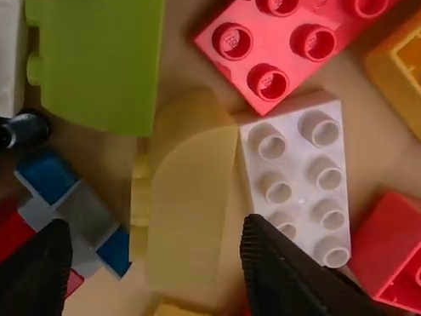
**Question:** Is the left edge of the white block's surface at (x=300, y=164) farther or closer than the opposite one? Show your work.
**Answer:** Normal (right, down, forward): [0.18, 0.45, -0.87]
Result: Closer.

